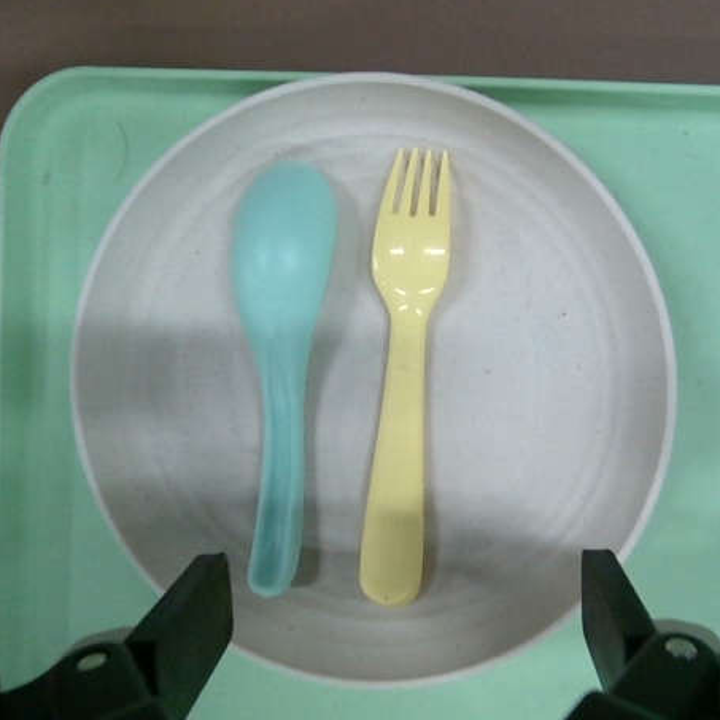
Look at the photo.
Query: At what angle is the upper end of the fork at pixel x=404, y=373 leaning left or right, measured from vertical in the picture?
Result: right by 3°
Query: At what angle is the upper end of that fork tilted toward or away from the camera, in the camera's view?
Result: toward the camera by 8°
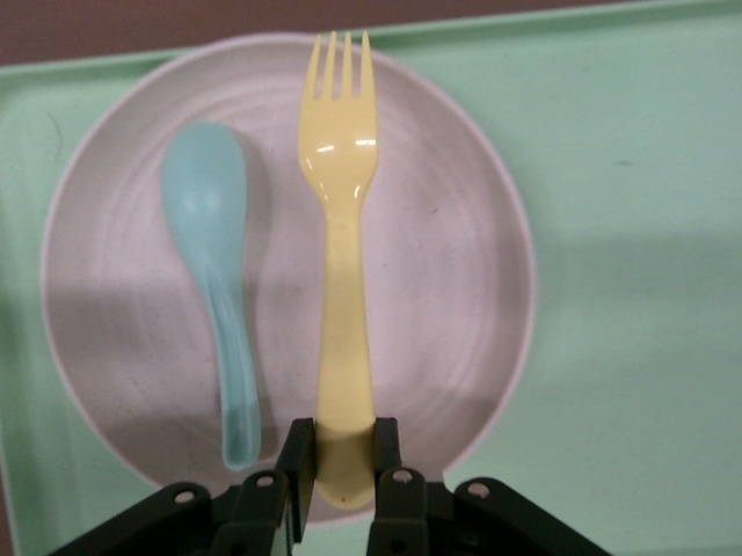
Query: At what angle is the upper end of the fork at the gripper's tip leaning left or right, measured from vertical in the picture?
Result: left by 1°
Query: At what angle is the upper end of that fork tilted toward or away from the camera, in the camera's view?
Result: away from the camera by 5°
